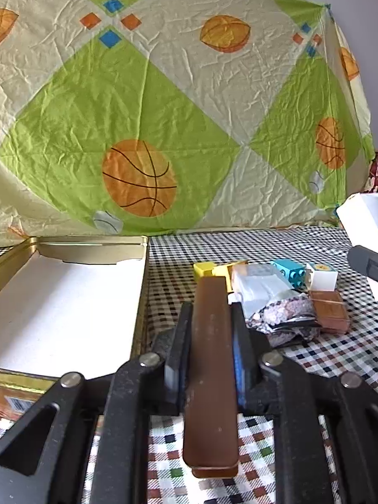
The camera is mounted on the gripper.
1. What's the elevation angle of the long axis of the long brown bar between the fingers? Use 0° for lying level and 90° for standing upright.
10 degrees
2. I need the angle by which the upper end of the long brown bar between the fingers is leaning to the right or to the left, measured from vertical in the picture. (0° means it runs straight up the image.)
0 degrees
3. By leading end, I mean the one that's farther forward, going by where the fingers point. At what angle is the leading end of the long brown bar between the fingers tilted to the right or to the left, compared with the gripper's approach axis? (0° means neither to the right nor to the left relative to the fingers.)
0 degrees
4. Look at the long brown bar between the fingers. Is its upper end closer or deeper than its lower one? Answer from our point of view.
Deeper
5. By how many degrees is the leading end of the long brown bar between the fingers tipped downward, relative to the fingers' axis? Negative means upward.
-11
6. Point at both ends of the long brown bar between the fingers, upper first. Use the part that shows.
x=209, y=276 and x=211, y=477
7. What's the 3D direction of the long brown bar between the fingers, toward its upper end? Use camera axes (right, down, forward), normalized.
[0.07, -0.47, 0.88]
